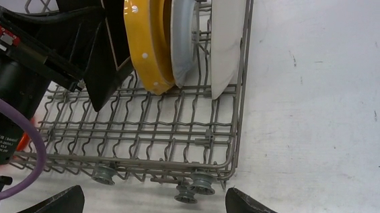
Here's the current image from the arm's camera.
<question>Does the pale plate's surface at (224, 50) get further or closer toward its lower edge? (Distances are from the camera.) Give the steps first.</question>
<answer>Normal (right, down, forward): x=0.53, y=0.56, z=-0.64
Result: Further</answer>
